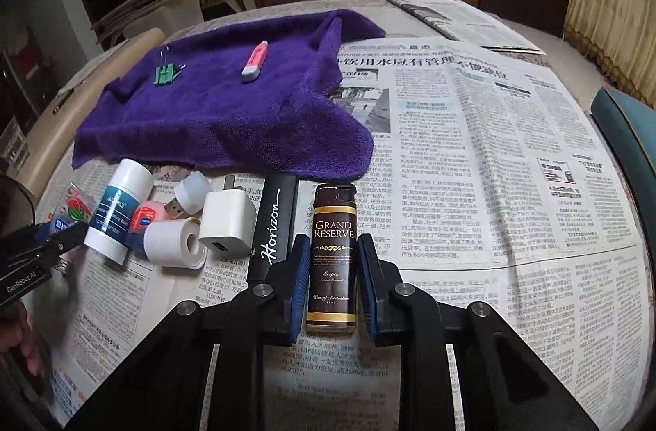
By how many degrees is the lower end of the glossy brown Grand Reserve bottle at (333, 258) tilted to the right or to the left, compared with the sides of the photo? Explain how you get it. Ends: lower (329, 334); upper (337, 182)
Result: To the left by 3 deg.
